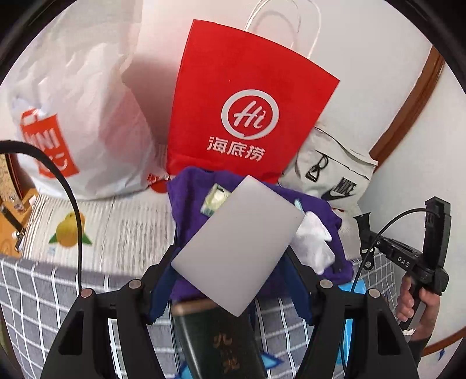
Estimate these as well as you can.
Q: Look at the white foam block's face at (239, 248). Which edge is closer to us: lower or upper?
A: The lower edge.
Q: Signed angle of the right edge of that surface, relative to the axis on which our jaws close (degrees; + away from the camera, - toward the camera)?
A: 4
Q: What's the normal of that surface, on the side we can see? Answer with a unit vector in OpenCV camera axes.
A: [0.10, -0.49, -0.87]
